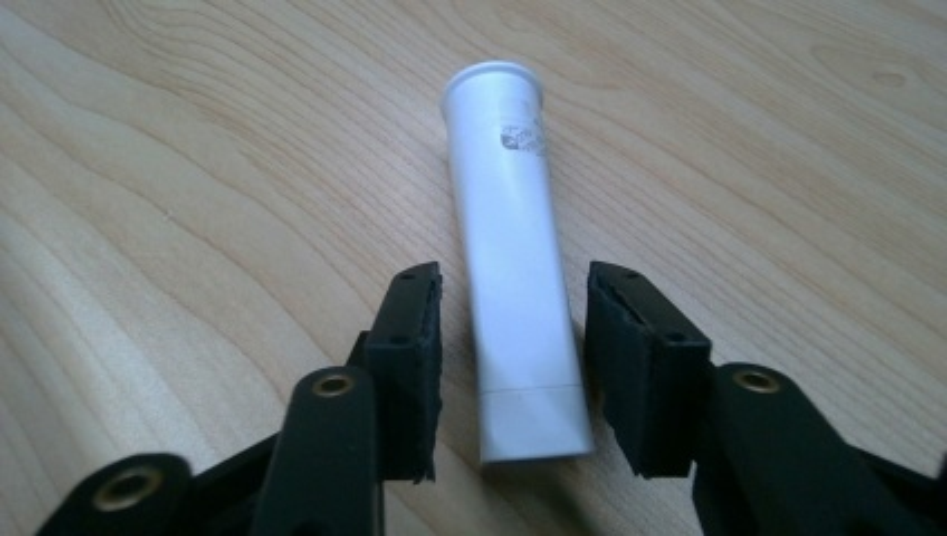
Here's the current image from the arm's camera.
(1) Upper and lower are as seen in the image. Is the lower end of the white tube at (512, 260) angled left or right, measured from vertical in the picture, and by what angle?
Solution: 7 degrees right
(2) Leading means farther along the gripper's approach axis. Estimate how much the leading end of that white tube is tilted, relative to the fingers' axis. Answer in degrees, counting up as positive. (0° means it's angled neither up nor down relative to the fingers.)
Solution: 48
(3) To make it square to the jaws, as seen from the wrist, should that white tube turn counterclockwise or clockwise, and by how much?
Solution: Turn it 7 degrees clockwise
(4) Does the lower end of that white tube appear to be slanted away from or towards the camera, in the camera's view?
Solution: Towards the camera
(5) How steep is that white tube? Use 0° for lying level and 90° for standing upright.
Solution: 3 degrees
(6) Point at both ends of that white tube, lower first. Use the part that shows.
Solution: (537, 458) and (487, 62)
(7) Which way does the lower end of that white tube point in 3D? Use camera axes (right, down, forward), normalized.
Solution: (0.08, 0.91, -0.40)
